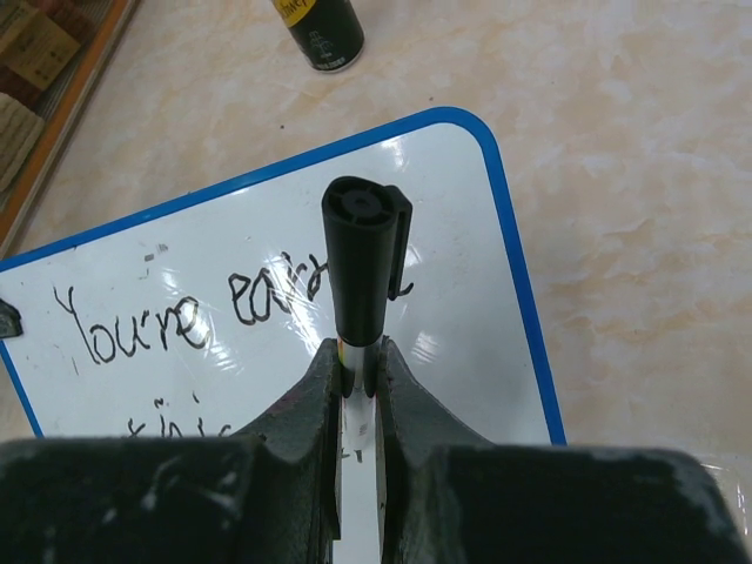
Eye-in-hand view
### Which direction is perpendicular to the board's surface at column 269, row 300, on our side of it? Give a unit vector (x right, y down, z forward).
[-0.30, 0.22, -0.93]

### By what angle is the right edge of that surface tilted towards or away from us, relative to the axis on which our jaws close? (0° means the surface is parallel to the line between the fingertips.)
Towards us by 18 degrees

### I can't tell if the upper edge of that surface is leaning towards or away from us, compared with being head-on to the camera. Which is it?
Towards us

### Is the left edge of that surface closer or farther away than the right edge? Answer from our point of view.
Farther away

